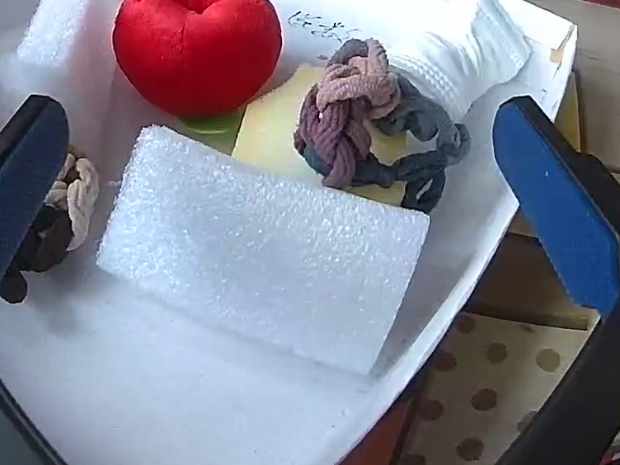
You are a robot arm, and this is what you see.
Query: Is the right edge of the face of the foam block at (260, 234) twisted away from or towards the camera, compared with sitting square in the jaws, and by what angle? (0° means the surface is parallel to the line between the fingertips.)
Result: 7 degrees towards the camera
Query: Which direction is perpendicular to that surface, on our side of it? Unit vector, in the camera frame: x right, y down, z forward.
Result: (-0.07, -0.01, -1.00)
